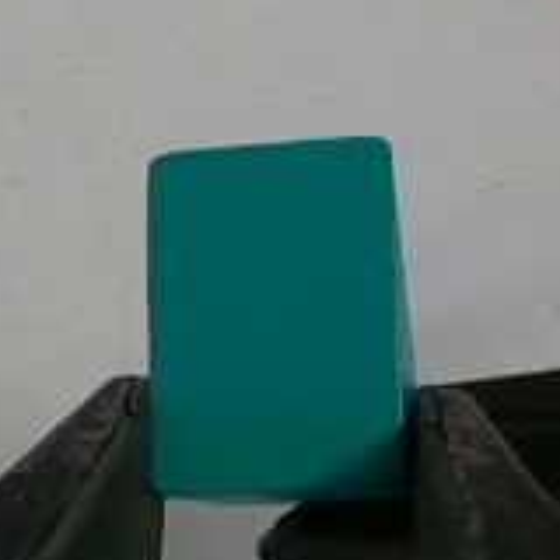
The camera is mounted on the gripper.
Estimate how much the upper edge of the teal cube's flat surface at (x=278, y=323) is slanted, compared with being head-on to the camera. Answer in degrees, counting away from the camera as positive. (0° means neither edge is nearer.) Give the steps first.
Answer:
Normal (right, down, forward): x=-0.18, y=-0.16, z=-0.97
Result: 8
